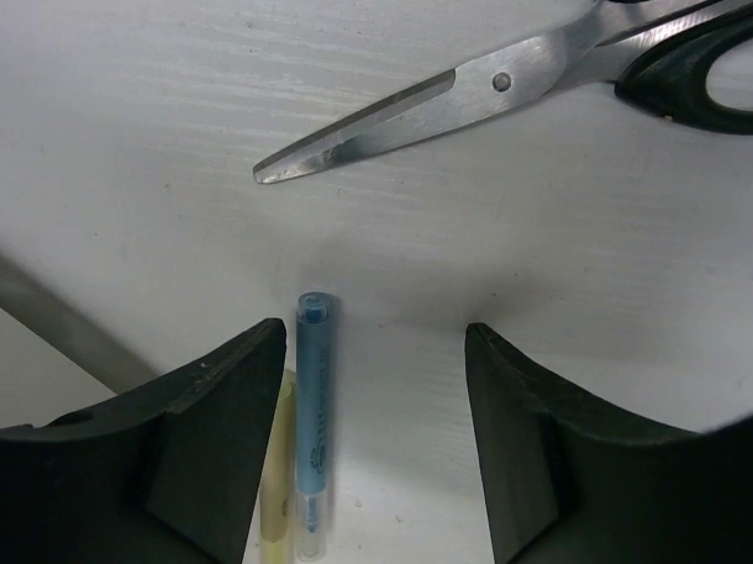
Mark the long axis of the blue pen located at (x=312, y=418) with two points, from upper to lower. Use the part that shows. (x=314, y=293) and (x=310, y=561)
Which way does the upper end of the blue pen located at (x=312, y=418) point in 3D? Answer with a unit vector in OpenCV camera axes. (0.07, -0.89, -0.46)
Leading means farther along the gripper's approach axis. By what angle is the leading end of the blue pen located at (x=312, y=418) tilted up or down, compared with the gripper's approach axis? 66 degrees up
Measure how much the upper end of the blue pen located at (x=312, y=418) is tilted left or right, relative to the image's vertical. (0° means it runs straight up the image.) 1 degree right
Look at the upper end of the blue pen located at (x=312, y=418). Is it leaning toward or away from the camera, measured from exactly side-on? toward the camera
